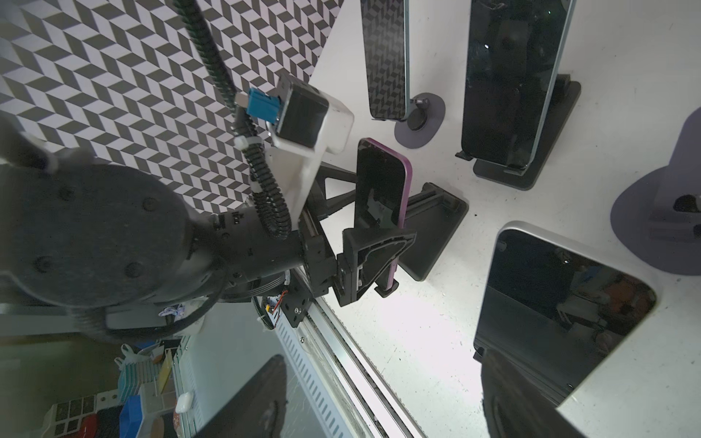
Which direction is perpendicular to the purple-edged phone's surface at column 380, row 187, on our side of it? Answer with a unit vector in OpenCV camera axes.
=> [-0.81, 0.23, -0.55]
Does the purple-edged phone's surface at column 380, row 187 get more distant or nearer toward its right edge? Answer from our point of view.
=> Nearer.
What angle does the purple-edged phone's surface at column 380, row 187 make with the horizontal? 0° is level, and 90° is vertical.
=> 30 deg.
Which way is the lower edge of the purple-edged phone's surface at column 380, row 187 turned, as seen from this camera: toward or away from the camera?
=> Away from the camera.
